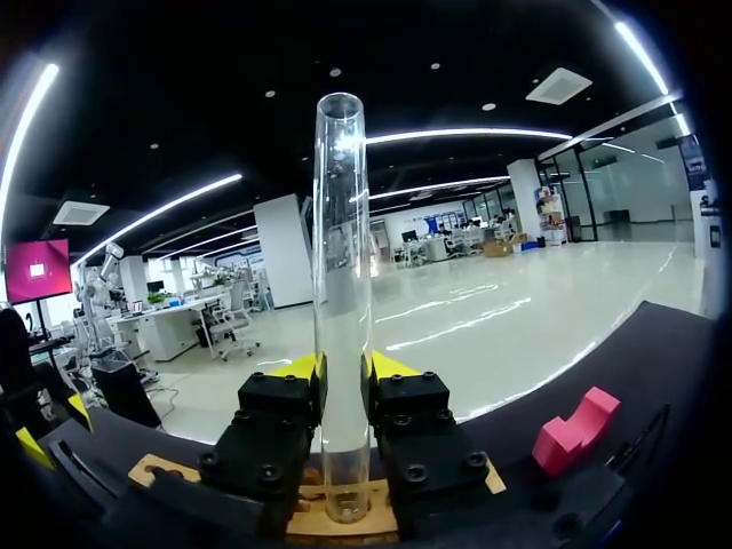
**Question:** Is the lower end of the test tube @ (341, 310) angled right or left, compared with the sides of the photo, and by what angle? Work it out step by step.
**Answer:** Ends: lower (348, 522); upper (340, 93)
Result: right by 1 deg

